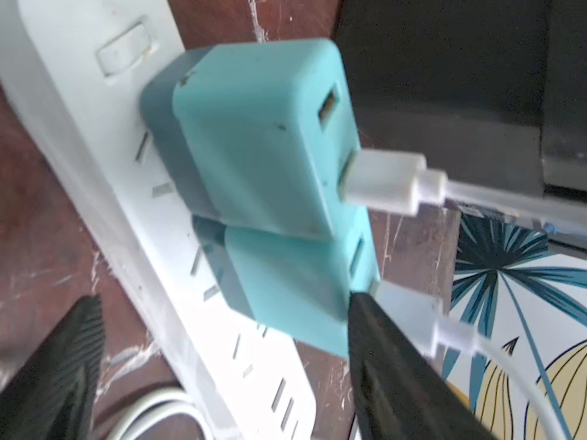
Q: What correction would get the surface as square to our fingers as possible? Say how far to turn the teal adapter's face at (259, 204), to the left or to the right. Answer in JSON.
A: {"turn": "right", "degrees": 30}
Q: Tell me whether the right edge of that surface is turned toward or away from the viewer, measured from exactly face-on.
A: toward
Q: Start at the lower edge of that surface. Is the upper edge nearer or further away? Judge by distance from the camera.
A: nearer
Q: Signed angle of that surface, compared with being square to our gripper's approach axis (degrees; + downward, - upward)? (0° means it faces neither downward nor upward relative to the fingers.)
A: 9
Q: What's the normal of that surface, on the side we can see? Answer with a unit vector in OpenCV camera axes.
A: x=-0.38, y=0.71, z=-0.60
